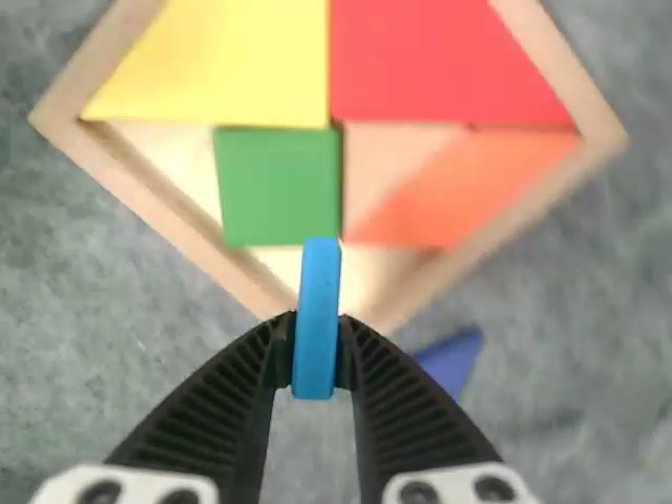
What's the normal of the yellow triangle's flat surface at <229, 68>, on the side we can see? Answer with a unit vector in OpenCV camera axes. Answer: [-0.01, 0.40, -0.92]
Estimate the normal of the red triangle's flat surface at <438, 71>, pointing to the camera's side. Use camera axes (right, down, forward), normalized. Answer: [0.01, 0.40, -0.92]
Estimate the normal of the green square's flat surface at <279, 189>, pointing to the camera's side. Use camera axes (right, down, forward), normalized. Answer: [-0.02, 0.37, -0.93]
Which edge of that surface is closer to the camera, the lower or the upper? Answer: upper
